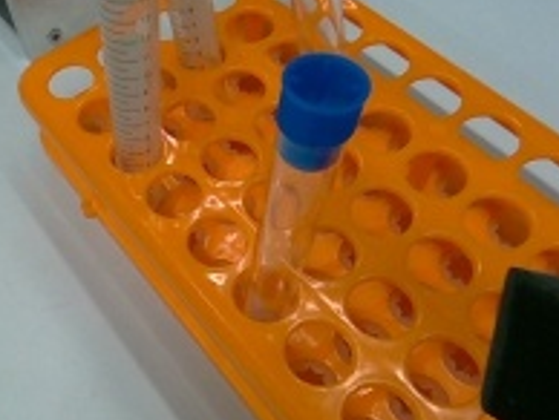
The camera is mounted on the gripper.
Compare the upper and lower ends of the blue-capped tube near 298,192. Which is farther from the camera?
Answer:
Lower
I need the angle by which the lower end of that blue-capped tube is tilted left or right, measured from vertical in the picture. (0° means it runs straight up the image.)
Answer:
Left by 16 deg
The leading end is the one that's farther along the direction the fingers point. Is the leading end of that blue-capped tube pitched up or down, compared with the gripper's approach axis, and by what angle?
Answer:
Down by 49 deg
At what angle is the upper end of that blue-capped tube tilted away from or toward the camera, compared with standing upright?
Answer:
Away by 2 deg
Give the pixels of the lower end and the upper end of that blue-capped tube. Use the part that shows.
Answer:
260,320 and 337,55
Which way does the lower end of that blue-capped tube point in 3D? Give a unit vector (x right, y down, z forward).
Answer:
[-0.14, 0.55, 0.82]
